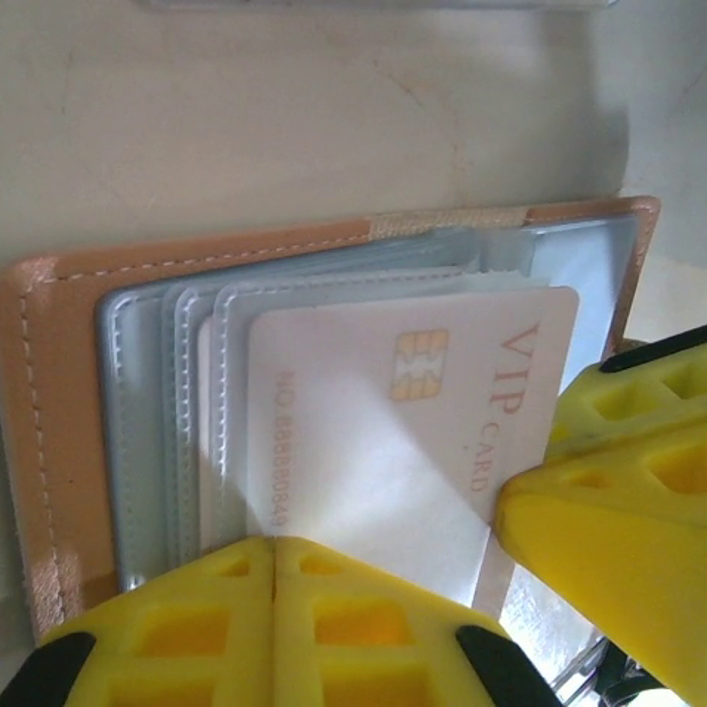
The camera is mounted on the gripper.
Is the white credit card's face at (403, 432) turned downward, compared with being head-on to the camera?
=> yep
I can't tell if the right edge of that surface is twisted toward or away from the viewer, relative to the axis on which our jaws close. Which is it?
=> away
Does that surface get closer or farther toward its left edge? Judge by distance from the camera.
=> closer
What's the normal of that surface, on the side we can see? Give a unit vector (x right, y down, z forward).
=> (0.46, 0.39, -0.80)
